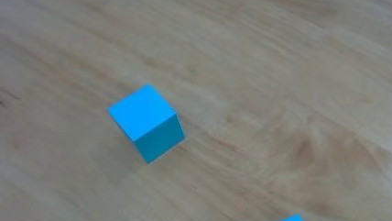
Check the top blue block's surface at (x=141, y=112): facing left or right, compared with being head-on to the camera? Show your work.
Normal (right, down, forward): x=-0.14, y=-0.56, z=-0.82
Result: Left

